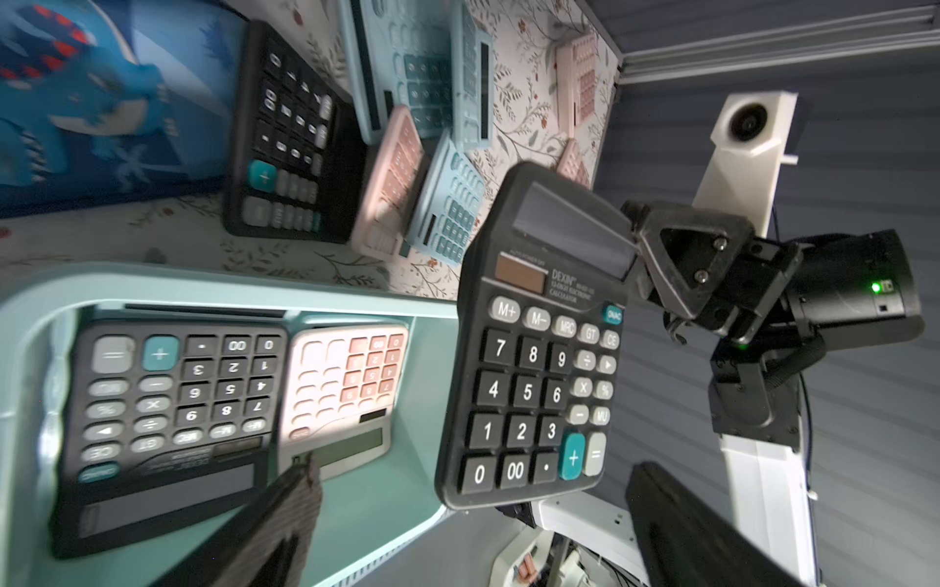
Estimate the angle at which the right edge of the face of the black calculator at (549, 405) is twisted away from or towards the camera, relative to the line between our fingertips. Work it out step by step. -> Normal (right, down, forward): (0.57, 0.05, -0.82)
Line between the fingertips: (1.00, 0.00, 0.00)
Result: 34 degrees away
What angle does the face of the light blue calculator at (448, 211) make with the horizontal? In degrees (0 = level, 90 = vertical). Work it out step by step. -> Normal (right, down, forward): (0.85, 0.33, -0.41)
Up: (0.75, 0.20, -0.63)
Result: 15 degrees
